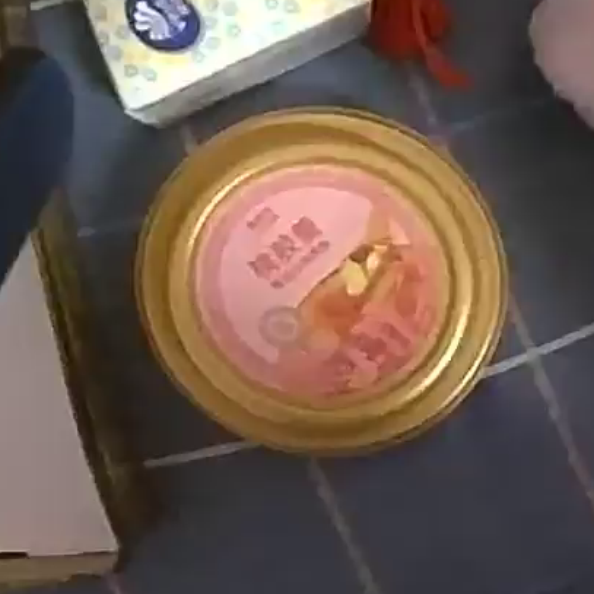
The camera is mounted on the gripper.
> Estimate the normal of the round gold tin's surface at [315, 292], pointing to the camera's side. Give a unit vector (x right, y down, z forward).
x=-0.04, y=0.02, z=-1.00
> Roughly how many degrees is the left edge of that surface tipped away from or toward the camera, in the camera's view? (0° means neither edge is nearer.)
away by 1°
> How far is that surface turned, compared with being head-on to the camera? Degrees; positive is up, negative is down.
-1
